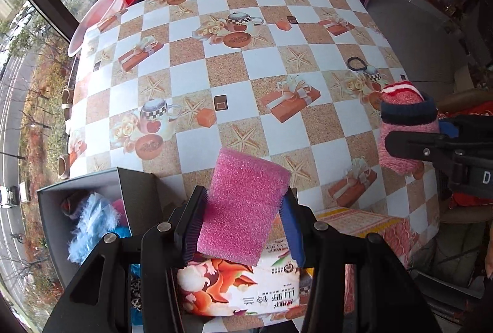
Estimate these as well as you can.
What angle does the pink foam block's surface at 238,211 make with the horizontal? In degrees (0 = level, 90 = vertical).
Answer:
9°
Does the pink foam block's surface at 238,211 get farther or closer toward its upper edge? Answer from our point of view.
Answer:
closer
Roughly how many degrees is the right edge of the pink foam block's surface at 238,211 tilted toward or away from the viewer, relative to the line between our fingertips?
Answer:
toward the viewer by 3°
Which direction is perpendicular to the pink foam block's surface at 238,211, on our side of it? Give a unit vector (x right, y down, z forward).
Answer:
(-0.01, 0.09, -1.00)
